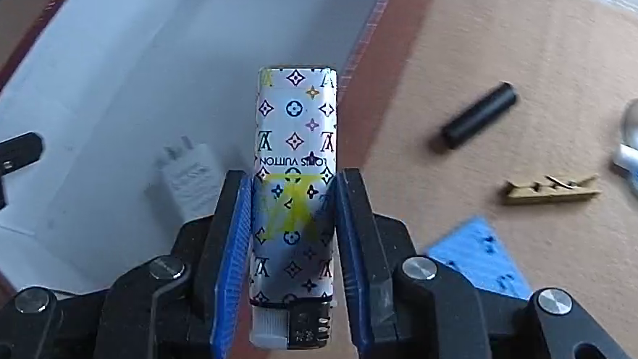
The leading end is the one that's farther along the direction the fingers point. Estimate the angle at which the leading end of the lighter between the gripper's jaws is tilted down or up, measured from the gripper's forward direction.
60 deg up
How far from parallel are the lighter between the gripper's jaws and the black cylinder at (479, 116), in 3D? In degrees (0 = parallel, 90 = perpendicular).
54 deg
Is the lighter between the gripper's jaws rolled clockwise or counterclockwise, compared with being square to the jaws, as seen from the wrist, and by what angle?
4 deg clockwise
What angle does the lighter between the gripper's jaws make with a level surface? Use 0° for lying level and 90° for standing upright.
16 deg
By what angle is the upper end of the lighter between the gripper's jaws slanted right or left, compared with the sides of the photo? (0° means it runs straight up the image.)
4 deg right
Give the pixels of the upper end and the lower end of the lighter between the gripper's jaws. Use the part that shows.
(304, 65) and (285, 350)
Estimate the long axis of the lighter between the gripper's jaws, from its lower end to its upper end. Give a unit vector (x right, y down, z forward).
[0.06, -1.00, 0.02]
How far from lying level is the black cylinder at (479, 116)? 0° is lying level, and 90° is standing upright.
1 deg
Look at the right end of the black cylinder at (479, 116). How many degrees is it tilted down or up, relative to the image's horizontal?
37 deg up
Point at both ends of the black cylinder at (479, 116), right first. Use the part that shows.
(514, 89) and (443, 142)
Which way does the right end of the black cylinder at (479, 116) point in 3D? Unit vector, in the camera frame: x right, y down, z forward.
[0.84, -0.53, 0.03]
